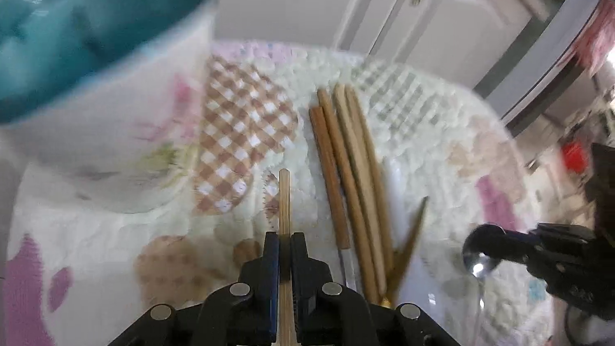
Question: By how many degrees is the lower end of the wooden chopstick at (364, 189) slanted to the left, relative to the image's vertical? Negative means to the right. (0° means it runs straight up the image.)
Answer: -13

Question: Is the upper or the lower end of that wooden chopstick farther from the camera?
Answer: The upper end

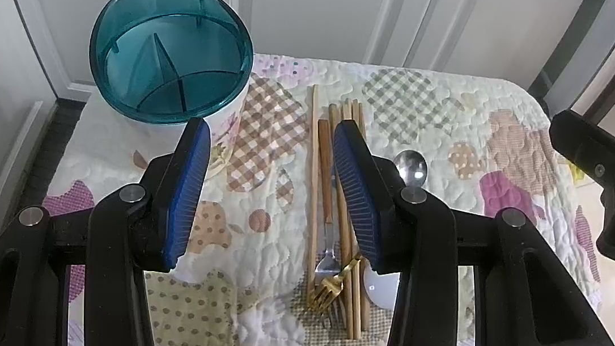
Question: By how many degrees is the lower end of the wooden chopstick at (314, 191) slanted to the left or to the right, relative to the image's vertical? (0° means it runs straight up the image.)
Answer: 1° to the left

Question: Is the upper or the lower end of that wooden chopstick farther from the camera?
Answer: The upper end

